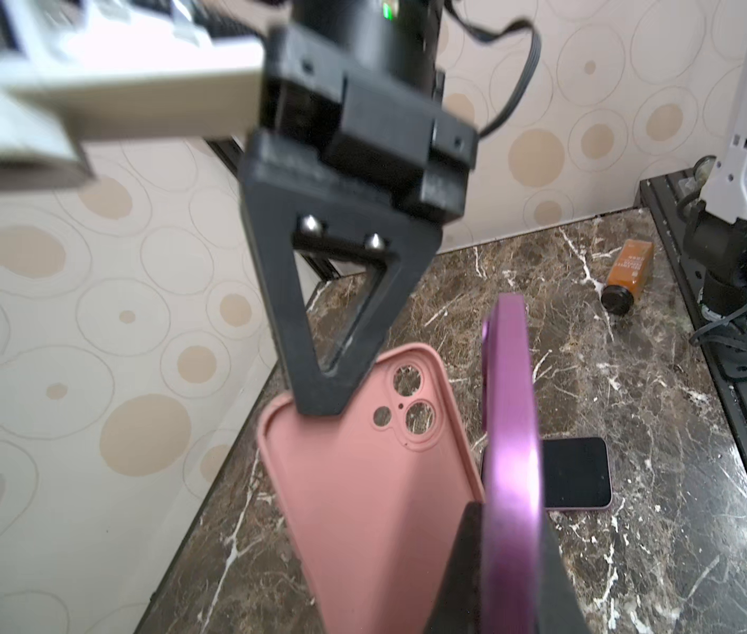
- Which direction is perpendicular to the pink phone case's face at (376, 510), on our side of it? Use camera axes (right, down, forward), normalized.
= (0.24, -0.18, -0.95)
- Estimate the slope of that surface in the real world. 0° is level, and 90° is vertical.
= 58 deg
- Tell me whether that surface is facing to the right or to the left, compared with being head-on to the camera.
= to the right
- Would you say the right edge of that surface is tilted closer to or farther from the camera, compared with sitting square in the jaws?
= farther from the camera
